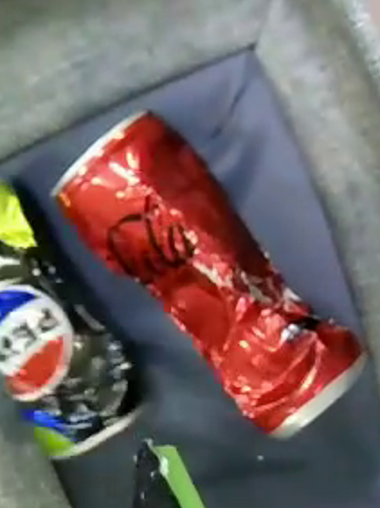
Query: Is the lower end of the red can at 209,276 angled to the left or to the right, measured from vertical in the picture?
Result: Right.
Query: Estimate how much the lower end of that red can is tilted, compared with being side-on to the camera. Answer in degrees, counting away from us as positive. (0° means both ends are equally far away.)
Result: 8
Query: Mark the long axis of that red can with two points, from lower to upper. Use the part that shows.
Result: 317,415 and 92,145
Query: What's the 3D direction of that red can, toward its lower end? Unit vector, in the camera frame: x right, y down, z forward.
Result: [0.65, 0.75, 0.09]
